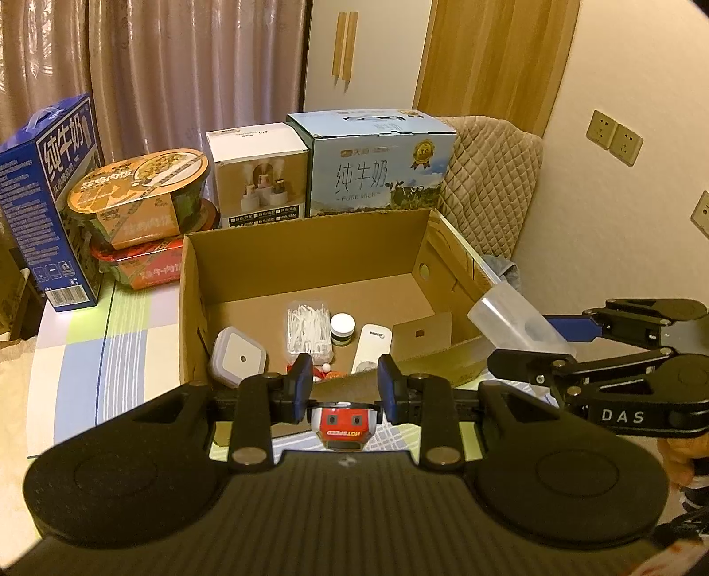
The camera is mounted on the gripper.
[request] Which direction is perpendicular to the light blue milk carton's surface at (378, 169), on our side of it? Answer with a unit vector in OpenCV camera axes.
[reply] x=0.46, y=0.68, z=-0.57
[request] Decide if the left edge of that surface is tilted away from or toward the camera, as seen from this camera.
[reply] toward the camera
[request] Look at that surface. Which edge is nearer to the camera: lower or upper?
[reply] the upper edge
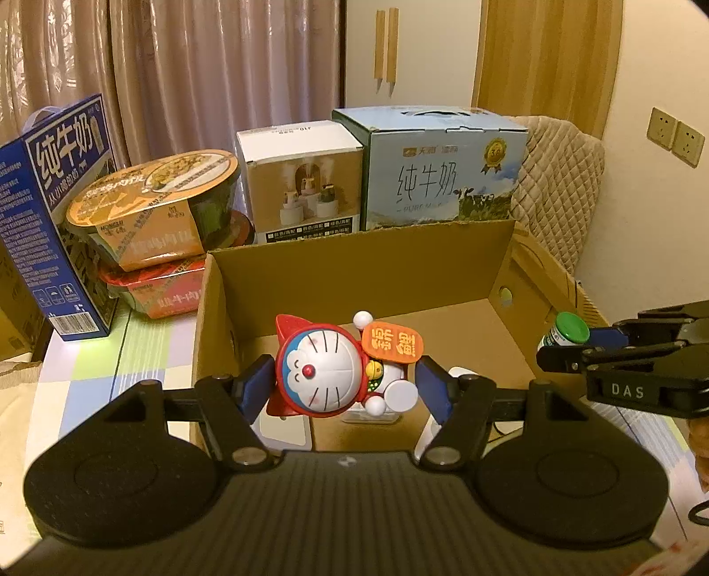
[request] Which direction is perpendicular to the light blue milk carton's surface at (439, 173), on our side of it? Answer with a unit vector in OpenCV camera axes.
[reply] x=0.39, y=0.64, z=-0.67
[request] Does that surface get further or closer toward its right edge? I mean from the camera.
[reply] further
